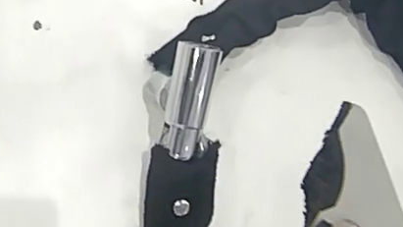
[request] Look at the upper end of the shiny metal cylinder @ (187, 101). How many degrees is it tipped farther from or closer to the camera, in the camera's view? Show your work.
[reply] Ends: upper (199, 43); lower (176, 158)
Axis, lower to upper (right, down, forward): (0.20, -0.97, -0.10)
Result: 5 degrees closer
